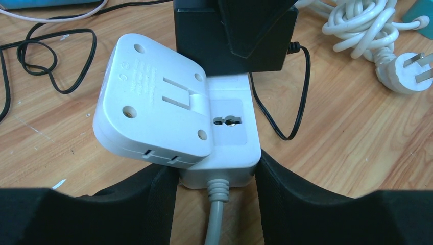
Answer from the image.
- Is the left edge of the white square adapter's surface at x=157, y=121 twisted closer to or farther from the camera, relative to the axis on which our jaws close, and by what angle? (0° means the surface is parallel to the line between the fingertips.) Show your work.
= Normal (right, down, forward): [0.61, -0.48, -0.63]
Line between the fingertips: [1.00, 0.02, -0.03]
Result: 38° closer
